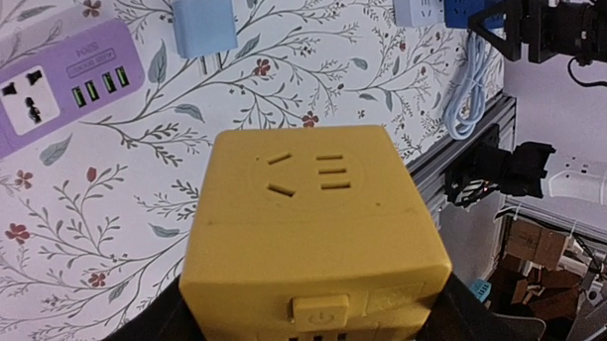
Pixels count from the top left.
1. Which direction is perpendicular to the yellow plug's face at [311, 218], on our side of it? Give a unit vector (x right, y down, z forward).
x=-0.02, y=-0.77, z=-0.64
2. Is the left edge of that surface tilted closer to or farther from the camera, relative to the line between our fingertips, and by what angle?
0°
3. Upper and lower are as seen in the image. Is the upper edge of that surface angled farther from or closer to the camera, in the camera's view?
farther
